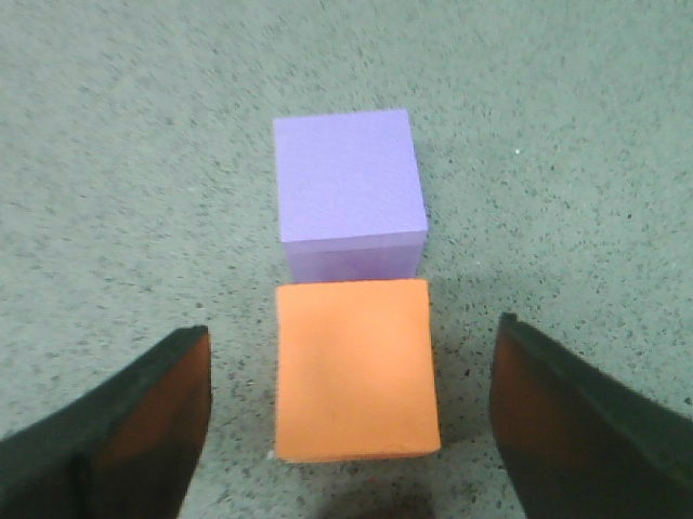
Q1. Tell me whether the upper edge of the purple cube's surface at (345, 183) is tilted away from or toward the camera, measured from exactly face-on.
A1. away from the camera

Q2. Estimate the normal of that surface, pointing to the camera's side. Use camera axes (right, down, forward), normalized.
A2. x=-0.03, y=-0.35, z=-0.94

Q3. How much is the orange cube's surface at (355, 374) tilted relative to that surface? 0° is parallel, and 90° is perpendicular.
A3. 2 degrees

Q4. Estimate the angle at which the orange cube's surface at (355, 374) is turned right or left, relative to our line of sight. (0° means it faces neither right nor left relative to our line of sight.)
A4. left by 1 degree

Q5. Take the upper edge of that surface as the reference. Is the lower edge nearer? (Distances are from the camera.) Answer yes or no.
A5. yes

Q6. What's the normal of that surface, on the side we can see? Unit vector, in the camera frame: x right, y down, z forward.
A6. x=-0.04, y=-0.38, z=-0.92

